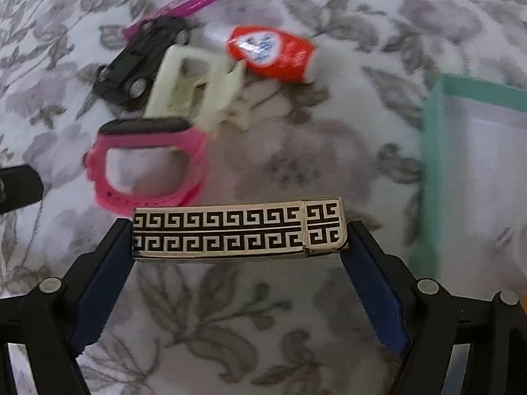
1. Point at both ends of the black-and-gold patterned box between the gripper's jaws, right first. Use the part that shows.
(346,224) and (132,234)
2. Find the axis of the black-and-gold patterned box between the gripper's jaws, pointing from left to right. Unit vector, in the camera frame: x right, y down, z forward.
[1.00, -0.06, 0.06]
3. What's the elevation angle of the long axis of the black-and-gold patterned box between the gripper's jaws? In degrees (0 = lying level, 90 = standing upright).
8°
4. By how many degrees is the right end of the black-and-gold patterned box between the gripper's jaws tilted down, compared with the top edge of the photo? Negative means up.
-3
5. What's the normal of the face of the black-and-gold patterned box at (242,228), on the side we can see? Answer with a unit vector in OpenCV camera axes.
[0.03, -0.40, -0.91]
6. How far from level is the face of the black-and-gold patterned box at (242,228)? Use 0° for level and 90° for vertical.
11°
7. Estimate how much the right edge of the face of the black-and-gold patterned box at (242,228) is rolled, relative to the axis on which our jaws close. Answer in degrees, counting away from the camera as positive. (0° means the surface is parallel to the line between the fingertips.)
-3
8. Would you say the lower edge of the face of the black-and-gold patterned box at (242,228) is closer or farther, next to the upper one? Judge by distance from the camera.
Closer
